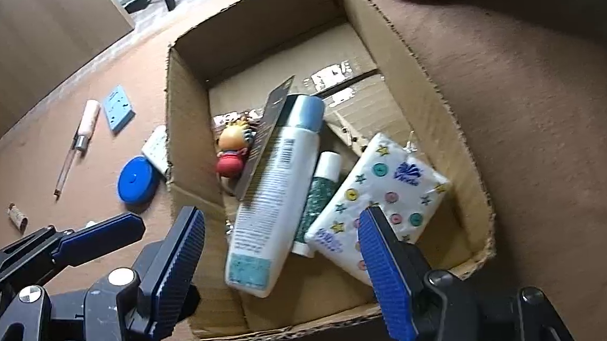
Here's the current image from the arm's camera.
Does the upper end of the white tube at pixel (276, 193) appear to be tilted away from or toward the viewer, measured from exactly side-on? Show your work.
Ends: upper (308, 95); lower (243, 291)
Axis, lower to upper (right, down, forward): x=0.28, y=-0.91, z=0.29
Result: Away
